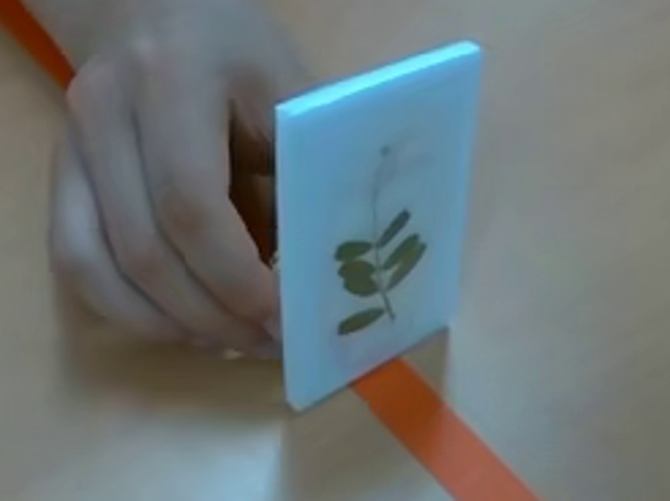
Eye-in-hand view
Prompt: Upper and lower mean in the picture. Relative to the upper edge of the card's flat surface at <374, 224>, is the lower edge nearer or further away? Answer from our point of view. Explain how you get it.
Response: Normal (right, down, forward): x=0.59, y=0.50, z=-0.64
Result: further away

